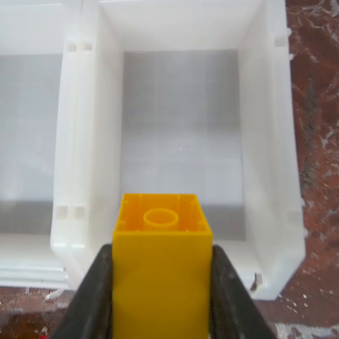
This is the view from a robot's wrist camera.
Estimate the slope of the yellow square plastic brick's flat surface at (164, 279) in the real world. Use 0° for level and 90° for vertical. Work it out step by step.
Normal (right, down, forward): [0.06, 0.24, -0.97]
Up: [-0.04, 0.04, -1.00]
Result: 13°.
